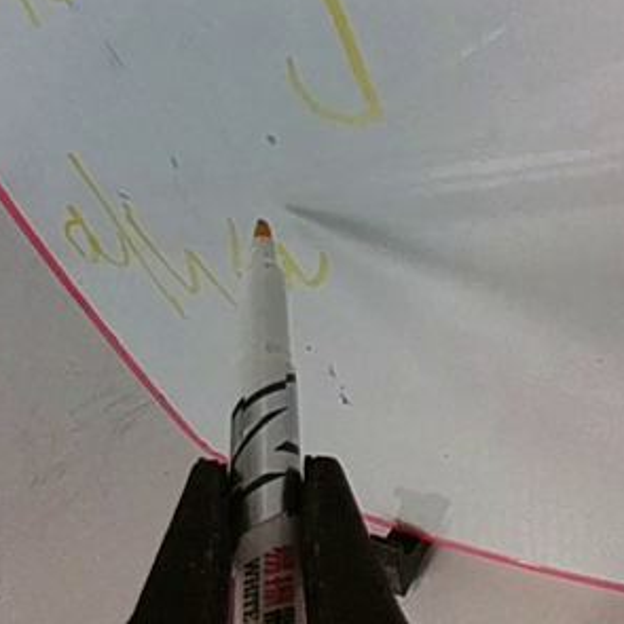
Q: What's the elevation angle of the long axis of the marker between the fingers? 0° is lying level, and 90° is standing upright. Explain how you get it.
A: Ends: upper (266, 221); lower (266, 623)
Axis, lower to upper (right, down, forward): (-0.05, -0.66, 0.75)
Up: (-0.40, -0.44, -0.80)
Result: 17°.
